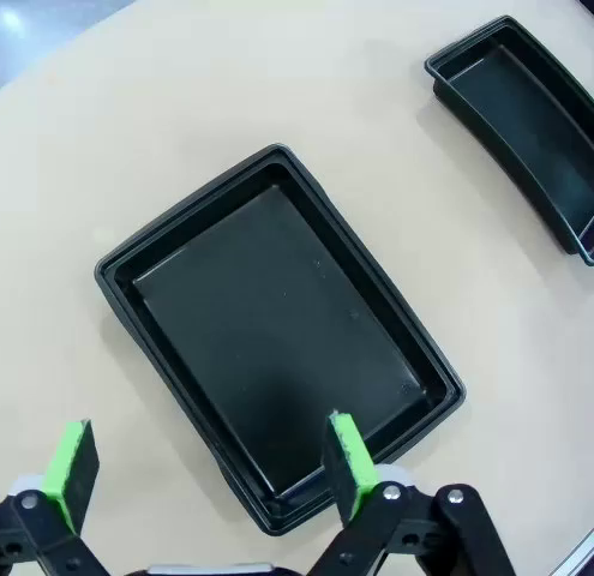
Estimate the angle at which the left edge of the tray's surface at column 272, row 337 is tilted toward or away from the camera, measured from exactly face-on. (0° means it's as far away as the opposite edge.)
1 degree toward
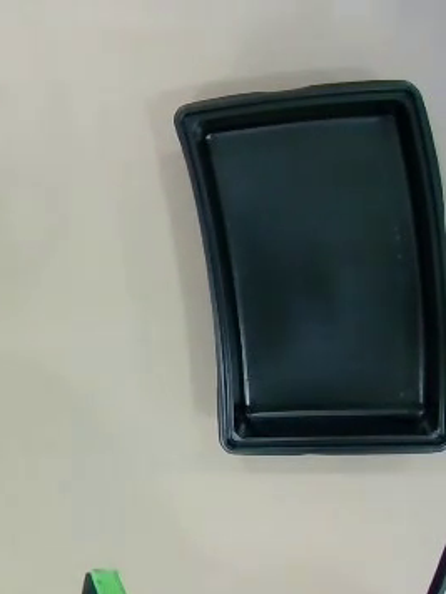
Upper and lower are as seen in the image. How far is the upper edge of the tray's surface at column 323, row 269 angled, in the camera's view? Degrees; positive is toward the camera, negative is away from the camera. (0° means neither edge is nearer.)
5
